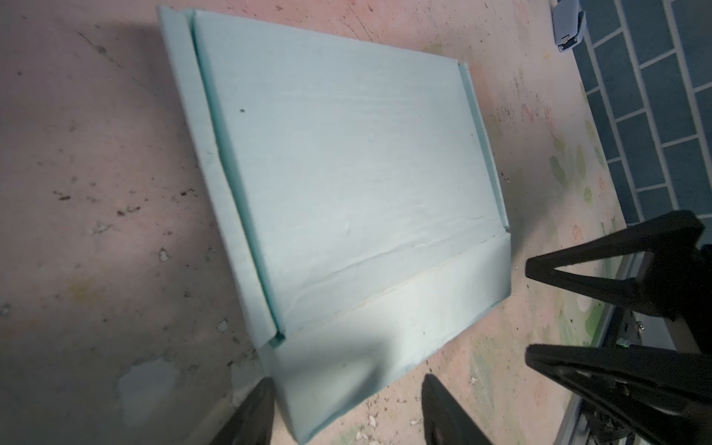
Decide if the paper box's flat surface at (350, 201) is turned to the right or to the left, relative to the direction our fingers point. right
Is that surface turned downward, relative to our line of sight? no
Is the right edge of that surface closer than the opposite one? no
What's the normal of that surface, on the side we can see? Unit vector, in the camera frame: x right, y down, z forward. [0.52, -0.22, -0.83]
